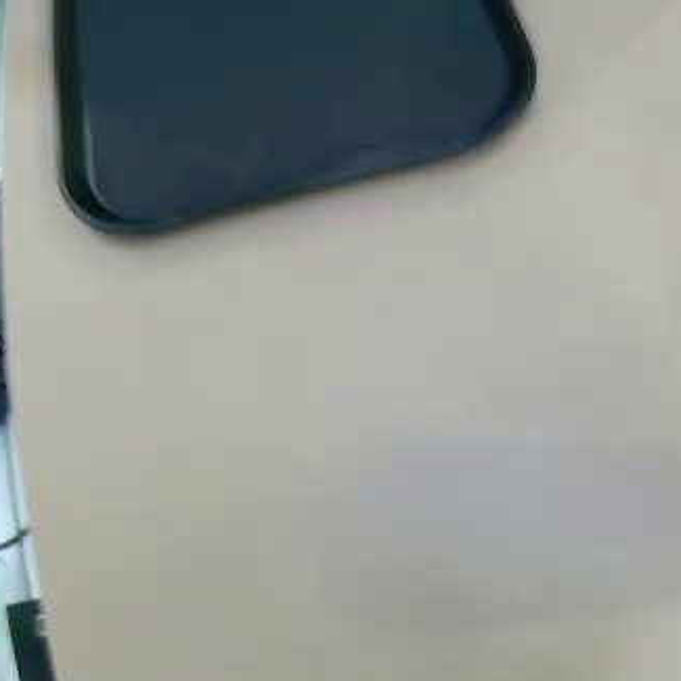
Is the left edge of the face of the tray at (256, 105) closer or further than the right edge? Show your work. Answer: Normal (right, down, forward): [-0.16, -0.30, -0.94]
Result: Further.
